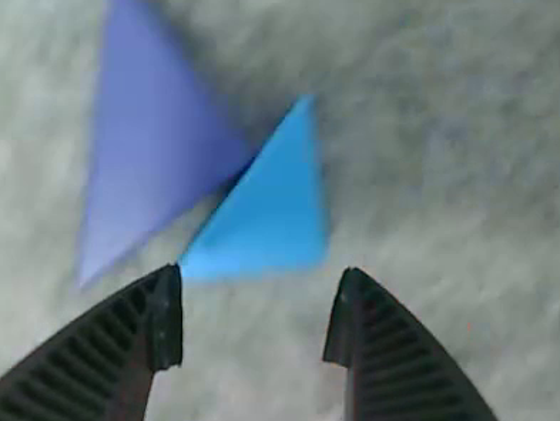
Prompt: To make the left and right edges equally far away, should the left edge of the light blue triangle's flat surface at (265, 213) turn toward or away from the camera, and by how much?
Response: Turn it 2 deg toward the camera

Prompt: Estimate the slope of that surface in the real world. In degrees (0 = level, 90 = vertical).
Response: 1 deg

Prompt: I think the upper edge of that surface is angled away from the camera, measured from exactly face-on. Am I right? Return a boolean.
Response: False

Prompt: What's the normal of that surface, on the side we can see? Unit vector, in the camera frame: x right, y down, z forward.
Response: (-0.02, 0.20, -0.98)

